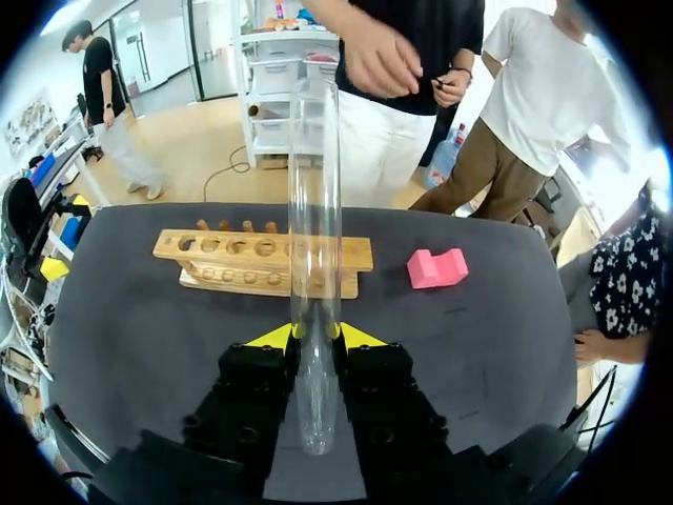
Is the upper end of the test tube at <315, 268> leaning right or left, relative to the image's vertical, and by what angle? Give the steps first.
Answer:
Ends: upper <316, 79>; lower <318, 455>
Result: 0°.
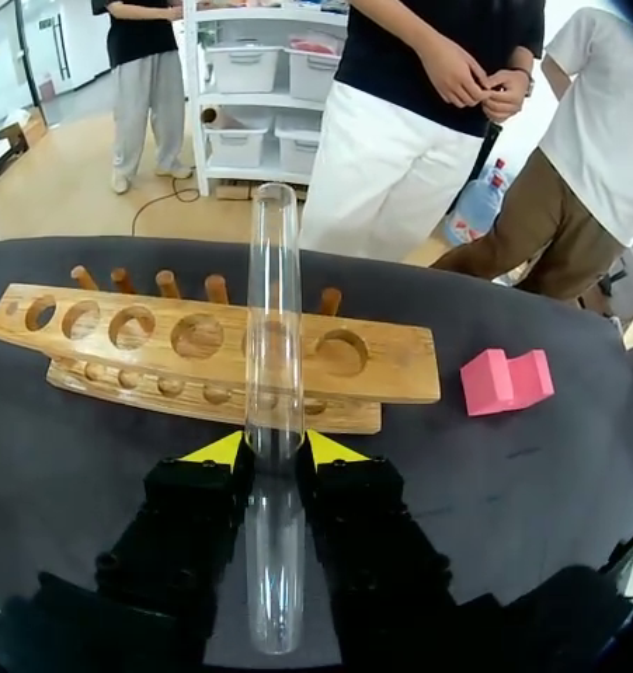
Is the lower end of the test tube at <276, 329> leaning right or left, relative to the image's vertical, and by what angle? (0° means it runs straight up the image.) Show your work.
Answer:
Ends: lower <273, 474>; upper <281, 184>
Result: Left by 1°.
